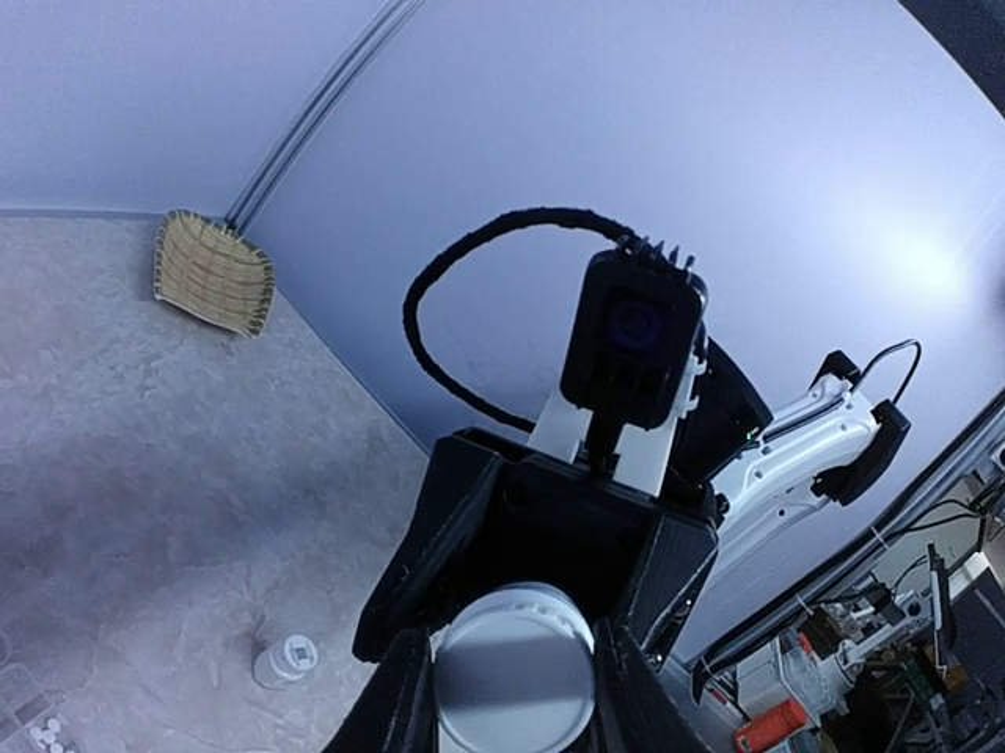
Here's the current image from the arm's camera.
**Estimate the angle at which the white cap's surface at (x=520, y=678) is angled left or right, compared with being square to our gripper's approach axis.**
left by 4°

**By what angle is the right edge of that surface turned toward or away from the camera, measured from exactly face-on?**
toward the camera by 2°

